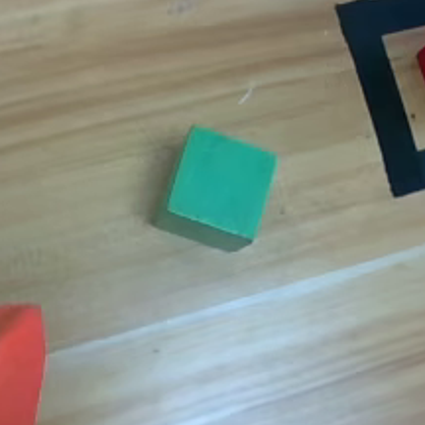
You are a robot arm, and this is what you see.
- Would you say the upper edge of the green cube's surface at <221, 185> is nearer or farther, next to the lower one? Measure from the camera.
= farther
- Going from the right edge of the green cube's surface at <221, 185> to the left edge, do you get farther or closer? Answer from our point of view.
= closer
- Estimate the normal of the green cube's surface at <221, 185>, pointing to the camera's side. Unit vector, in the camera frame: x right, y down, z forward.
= [0.19, -0.19, -0.96]
